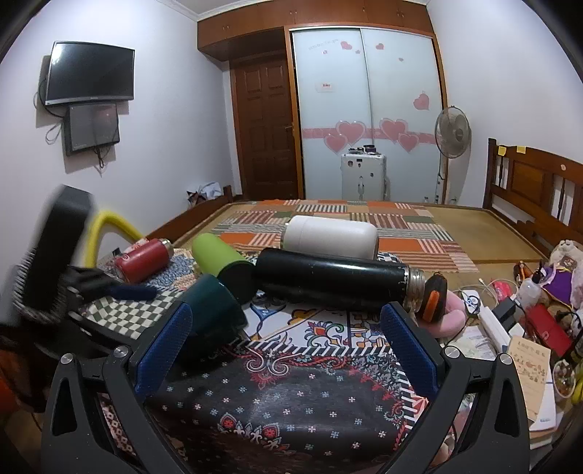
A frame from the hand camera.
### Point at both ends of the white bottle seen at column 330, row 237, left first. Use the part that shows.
column 281, row 231 and column 378, row 243

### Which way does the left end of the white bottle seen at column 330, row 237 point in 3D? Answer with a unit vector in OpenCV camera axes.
(-0.89, -0.12, 0.43)

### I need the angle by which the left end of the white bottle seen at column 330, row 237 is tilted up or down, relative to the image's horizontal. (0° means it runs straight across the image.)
Up by 7°.

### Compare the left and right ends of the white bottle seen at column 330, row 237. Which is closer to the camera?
Right.

